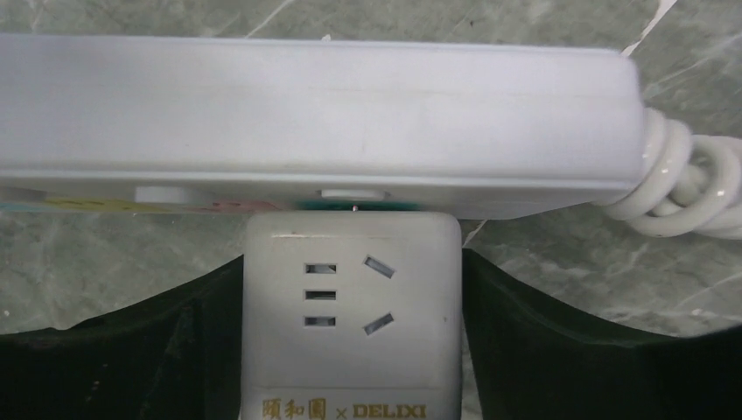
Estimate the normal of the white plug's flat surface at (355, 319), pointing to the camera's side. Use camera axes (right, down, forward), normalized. [0.01, -0.10, -0.99]
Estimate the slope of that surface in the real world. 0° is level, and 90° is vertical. 12°
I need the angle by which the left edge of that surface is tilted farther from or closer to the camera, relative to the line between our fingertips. 2° closer
